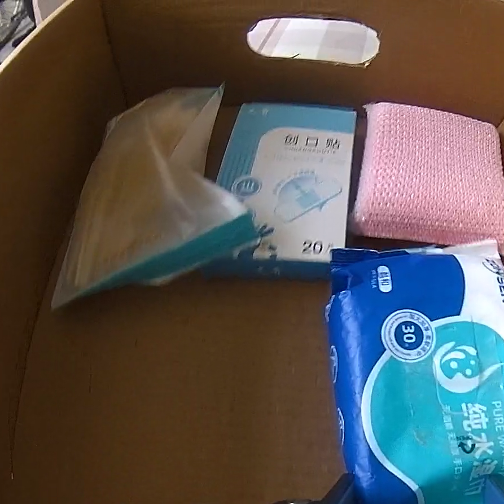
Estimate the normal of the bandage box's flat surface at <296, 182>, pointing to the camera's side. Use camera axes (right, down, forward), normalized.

(-0.11, -0.49, -0.86)

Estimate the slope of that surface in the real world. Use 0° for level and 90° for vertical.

1 degree.

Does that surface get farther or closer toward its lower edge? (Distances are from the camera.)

Closer.

